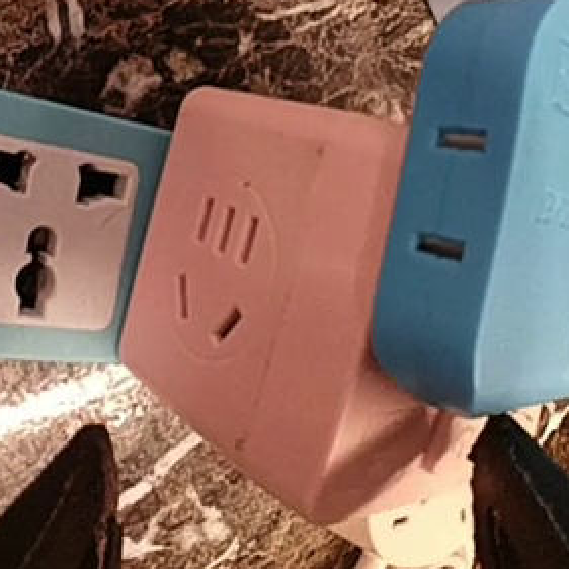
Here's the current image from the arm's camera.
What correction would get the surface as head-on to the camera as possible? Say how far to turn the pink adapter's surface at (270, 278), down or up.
turn it down by 8 degrees
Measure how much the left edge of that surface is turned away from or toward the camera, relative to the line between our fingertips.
away by 46 degrees
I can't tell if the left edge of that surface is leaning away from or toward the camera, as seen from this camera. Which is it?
away
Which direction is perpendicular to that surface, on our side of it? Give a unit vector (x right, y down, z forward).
x=-0.73, y=-0.09, z=-0.68
